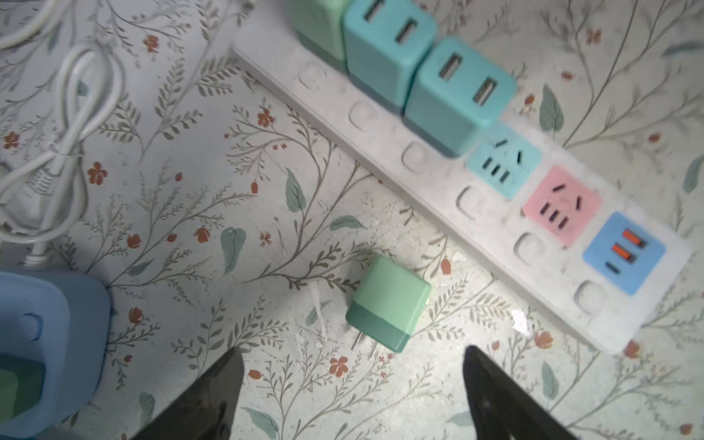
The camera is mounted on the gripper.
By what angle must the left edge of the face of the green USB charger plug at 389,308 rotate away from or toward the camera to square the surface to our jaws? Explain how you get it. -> Normal (right, down, forward): x=-0.06, y=-0.01, z=-1.00
Line between the fingertips: x=1.00, y=0.00, z=0.01
Result: turn it toward the camera by 4°
